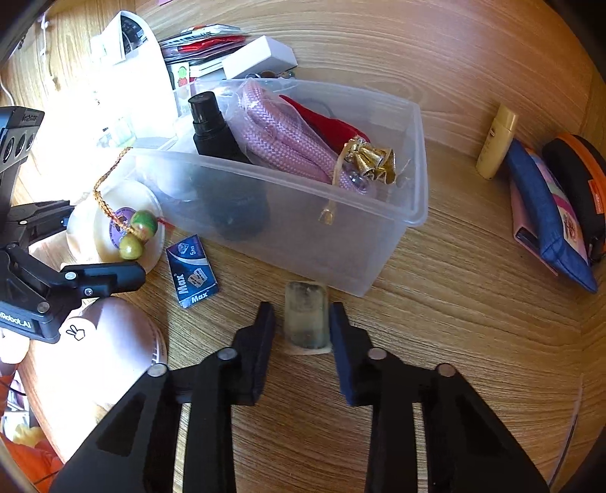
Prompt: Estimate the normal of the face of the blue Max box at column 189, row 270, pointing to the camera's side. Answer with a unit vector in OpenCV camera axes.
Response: [0.01, -0.62, -0.78]

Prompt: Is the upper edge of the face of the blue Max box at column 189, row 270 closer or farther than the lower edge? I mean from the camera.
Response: farther

